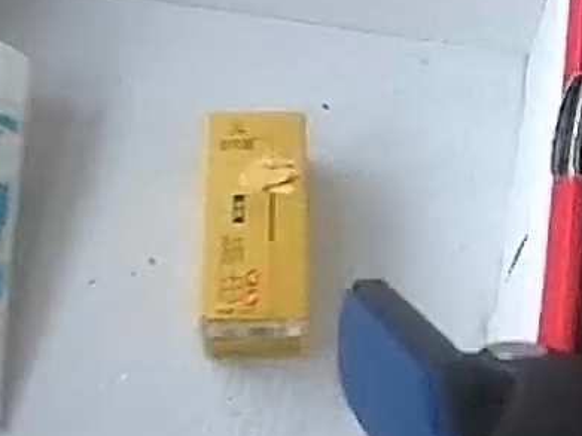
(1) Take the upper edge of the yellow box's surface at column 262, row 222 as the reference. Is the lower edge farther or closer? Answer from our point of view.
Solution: Closer
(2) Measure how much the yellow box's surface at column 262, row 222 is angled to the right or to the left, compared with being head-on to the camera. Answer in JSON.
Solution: {"direction": "left", "degrees": 2}
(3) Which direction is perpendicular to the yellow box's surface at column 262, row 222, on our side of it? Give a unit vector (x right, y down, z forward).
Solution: (-0.01, -0.46, -0.89)
